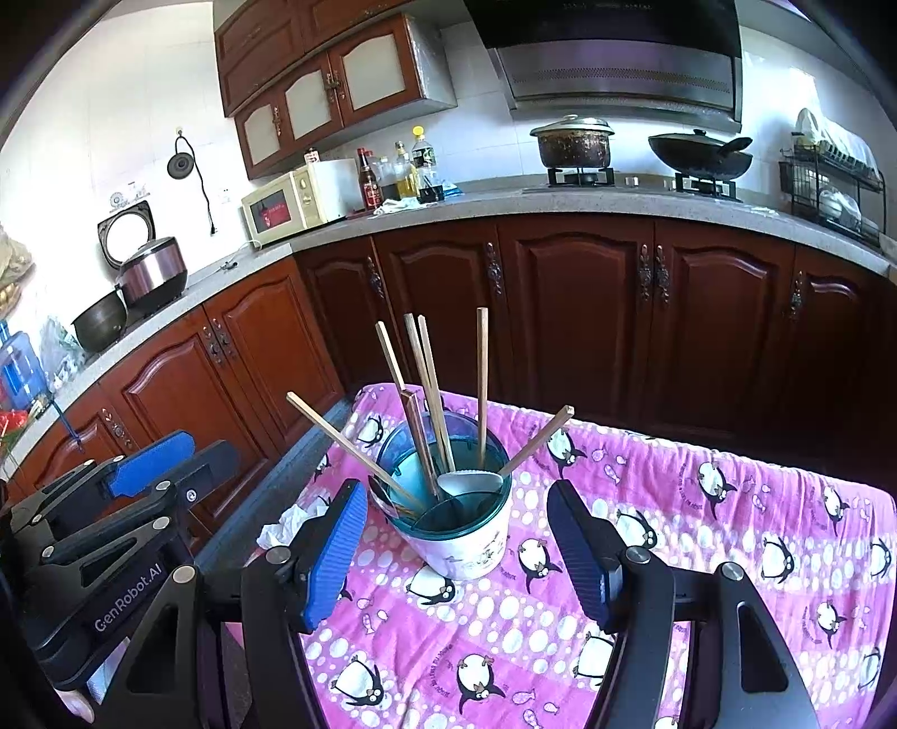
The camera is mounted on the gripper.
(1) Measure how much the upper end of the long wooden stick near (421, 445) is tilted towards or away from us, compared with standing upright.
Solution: 4 deg towards
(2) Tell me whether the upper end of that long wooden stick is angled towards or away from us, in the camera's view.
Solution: towards
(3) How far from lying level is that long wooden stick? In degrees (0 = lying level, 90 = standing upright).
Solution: 86 deg
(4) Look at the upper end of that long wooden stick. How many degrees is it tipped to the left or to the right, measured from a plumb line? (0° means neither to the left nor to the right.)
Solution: 2 deg right
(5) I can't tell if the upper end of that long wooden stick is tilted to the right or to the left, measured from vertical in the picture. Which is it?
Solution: left
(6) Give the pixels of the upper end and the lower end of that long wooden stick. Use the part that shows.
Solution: (406, 389) and (437, 501)
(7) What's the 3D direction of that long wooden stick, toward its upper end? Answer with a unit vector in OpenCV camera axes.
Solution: x=-0.13, y=-0.82, z=-0.55
